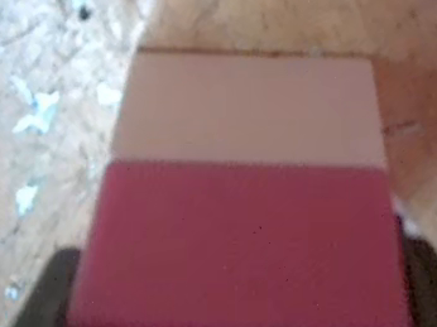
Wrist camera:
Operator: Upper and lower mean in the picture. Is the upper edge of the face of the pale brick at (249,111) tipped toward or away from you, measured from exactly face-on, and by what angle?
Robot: away from me by 38 degrees
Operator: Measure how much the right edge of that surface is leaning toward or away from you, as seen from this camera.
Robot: toward me by 1 degree
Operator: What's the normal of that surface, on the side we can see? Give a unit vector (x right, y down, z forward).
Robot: [-0.04, -0.58, -0.81]
